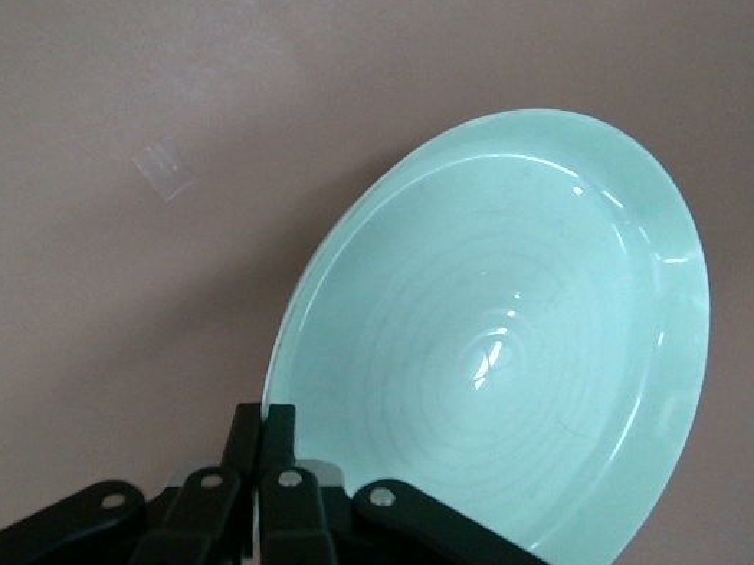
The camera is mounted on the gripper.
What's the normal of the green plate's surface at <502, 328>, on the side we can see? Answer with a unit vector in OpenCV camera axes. (0.41, 0.28, -0.87)
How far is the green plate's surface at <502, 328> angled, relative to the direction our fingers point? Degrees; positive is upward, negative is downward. -7
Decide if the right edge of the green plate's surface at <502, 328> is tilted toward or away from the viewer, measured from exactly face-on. Away
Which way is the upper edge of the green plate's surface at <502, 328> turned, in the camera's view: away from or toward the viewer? Toward
